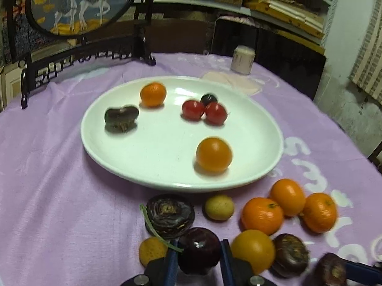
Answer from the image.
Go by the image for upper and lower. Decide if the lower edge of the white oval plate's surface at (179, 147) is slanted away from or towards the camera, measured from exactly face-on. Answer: Towards the camera.
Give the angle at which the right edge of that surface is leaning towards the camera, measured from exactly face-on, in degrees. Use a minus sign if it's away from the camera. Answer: -7
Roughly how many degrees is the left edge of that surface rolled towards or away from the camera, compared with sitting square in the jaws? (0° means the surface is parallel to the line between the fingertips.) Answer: 8 deg towards the camera.
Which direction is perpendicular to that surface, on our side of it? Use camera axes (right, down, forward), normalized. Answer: [0.12, -0.78, -0.61]
